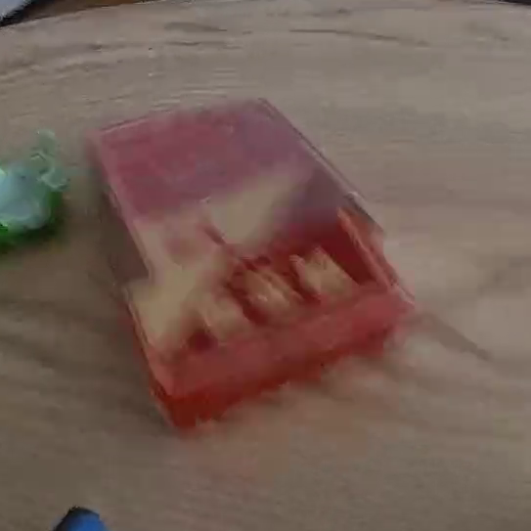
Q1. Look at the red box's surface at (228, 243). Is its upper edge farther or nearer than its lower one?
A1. Farther.

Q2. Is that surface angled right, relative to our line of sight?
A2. No.

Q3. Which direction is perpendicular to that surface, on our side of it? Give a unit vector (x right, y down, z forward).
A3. (-0.07, -0.67, -0.74)

